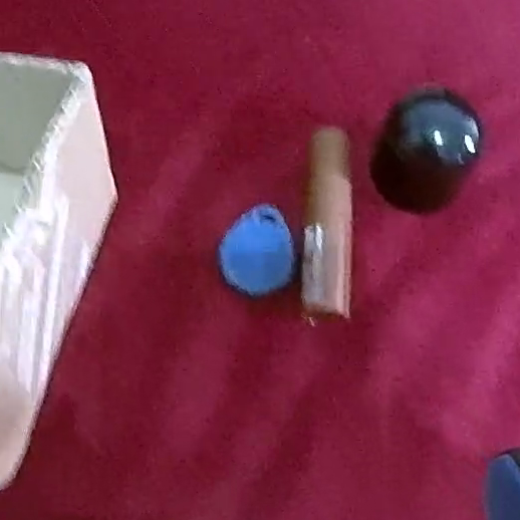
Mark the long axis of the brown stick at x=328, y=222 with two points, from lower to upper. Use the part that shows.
x=323, y=318 and x=331, y=126
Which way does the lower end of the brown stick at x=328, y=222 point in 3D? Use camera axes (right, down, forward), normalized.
[-0.09, 0.90, -0.43]
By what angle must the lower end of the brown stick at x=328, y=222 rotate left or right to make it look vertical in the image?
turn it right by 2 deg
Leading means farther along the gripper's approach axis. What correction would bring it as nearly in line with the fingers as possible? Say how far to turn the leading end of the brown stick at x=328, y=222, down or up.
turn it down by 51 deg
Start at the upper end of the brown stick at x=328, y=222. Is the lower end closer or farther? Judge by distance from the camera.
closer
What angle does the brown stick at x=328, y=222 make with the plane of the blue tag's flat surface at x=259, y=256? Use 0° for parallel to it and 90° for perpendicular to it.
2 deg
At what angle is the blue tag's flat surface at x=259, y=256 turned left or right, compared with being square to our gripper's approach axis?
right by 1 deg
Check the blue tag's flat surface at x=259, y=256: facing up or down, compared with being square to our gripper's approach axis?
up
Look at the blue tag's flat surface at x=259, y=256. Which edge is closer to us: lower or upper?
lower
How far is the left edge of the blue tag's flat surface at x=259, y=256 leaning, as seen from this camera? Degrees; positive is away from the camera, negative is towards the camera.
-3
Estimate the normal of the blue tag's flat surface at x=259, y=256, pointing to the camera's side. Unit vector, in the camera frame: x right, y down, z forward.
[0.05, -0.39, -0.92]
